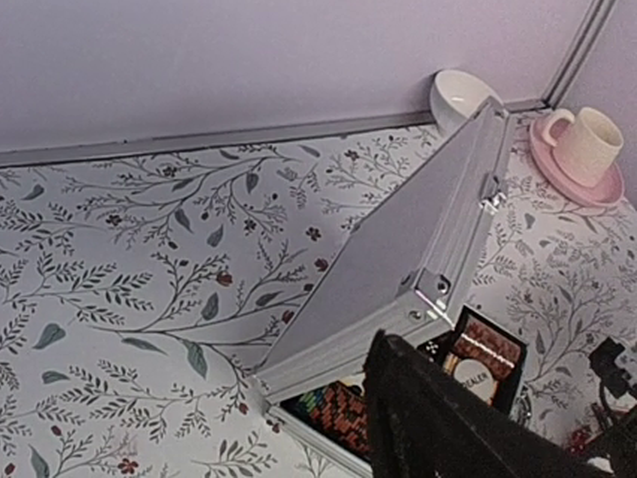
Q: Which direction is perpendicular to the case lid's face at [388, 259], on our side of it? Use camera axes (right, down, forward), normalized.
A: (-0.75, -0.65, -0.13)
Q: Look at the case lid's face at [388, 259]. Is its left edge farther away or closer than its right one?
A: farther away
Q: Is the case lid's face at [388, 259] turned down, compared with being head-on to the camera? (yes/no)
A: no
